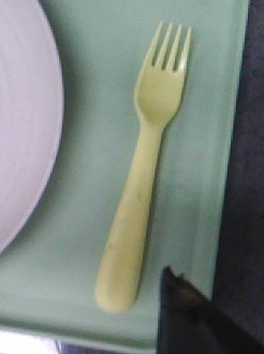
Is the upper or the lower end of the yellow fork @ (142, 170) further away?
The upper end.

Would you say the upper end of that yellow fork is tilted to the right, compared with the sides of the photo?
Yes.

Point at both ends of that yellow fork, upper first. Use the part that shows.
(173, 23) and (112, 312)

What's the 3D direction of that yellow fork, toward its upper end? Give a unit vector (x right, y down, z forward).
x=0.20, y=-0.97, z=0.14

